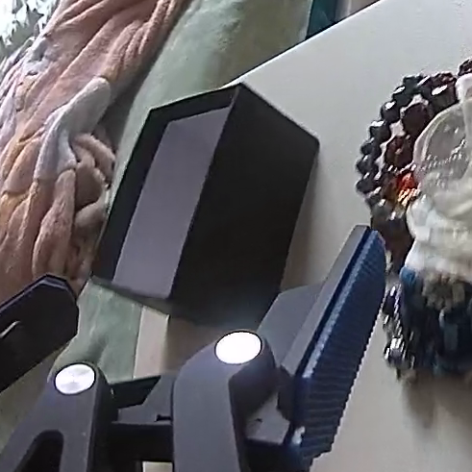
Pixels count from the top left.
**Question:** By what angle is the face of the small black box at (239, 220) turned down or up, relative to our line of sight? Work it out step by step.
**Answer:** Normal (right, down, forward): x=0.57, y=0.00, z=-0.82
Result: 1 degree up

